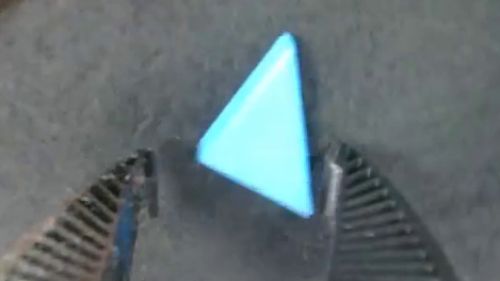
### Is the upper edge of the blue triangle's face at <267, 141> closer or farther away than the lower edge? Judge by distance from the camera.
closer

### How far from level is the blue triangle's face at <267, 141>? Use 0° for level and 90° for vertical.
3°

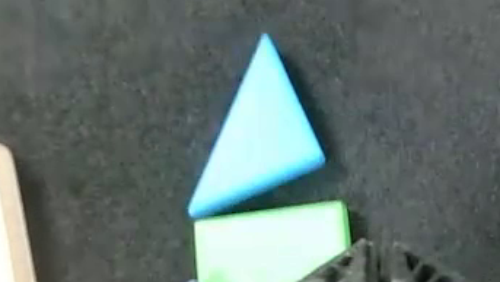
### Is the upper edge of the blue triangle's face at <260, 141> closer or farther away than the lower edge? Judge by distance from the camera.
farther away

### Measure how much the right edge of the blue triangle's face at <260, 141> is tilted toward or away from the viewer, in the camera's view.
17° toward

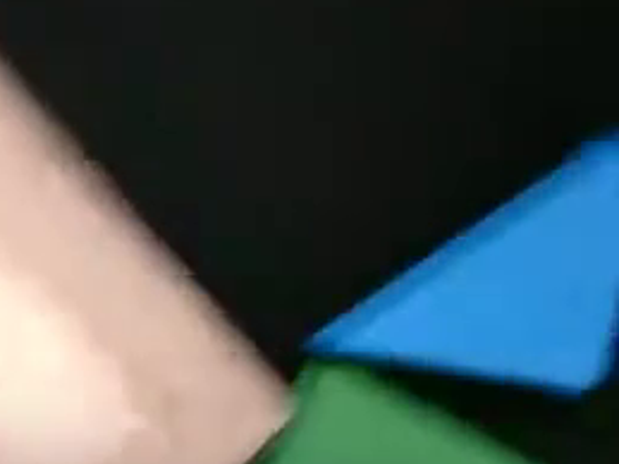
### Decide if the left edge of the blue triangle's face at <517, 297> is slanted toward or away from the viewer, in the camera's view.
toward

